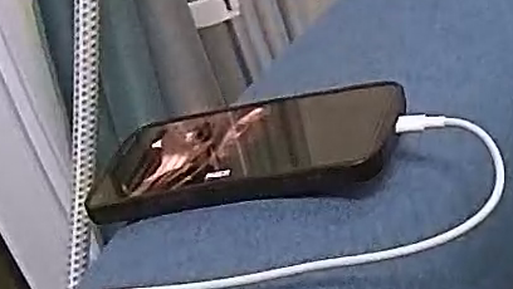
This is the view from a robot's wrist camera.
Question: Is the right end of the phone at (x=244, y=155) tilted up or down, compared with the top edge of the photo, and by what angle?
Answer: 12 deg up

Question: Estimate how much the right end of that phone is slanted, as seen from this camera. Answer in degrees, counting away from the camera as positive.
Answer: -21

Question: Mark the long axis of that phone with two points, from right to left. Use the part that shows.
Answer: (x=407, y=123) and (x=85, y=193)

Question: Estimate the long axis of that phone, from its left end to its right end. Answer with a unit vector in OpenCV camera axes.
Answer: (0.93, -0.16, -0.34)

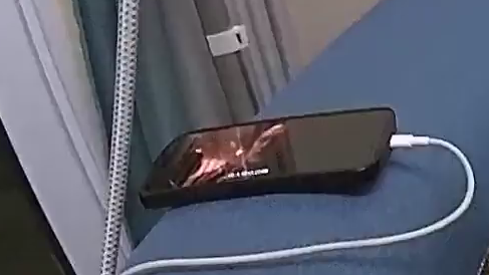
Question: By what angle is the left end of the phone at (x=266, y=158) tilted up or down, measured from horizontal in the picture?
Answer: 7 deg down

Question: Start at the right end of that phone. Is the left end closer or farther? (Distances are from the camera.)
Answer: farther

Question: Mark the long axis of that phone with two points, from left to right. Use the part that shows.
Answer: (x=136, y=177) and (x=397, y=144)

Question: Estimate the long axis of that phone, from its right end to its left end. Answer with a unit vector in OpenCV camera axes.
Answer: (-0.93, 0.10, 0.37)

